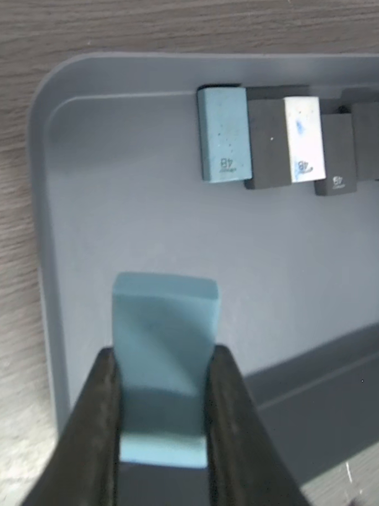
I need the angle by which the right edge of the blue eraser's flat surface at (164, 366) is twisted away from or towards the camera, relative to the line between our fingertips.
towards by 1°
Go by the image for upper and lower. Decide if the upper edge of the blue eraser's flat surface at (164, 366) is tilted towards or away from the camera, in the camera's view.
towards
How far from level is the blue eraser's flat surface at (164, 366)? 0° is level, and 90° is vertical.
27°
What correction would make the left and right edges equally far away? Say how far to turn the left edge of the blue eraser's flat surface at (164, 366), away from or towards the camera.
0°
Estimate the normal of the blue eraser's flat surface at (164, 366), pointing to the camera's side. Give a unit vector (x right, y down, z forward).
x=0.06, y=0.44, z=-0.89
